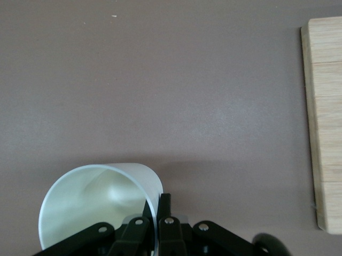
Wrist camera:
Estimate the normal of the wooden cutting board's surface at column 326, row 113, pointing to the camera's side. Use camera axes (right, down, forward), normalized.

[-0.08, -0.07, -0.99]

